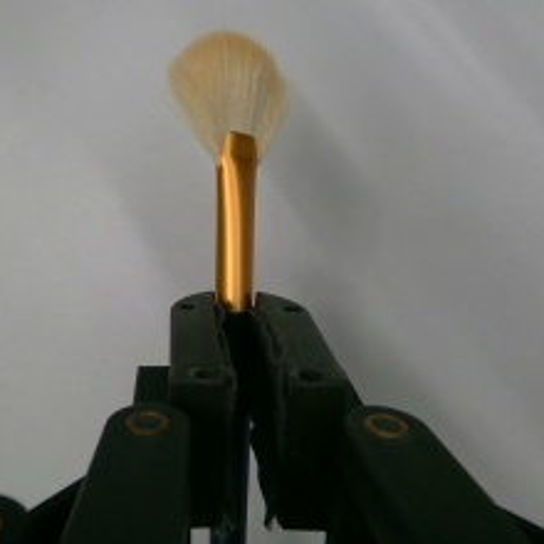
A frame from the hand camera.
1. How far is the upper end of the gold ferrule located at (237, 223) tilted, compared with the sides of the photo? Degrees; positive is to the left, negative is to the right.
-2
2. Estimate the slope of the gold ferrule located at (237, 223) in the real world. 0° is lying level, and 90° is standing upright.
13 degrees
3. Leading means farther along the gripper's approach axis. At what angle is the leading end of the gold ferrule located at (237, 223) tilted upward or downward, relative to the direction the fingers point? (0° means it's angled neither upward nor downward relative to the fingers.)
73 degrees up
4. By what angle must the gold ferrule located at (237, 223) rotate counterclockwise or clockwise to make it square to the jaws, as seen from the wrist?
Turn it 2 degrees CCW
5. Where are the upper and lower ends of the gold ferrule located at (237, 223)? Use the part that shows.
(240, 132) and (234, 310)
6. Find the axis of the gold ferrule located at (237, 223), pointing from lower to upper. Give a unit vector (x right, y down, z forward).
(0.03, -1.00, 0.03)
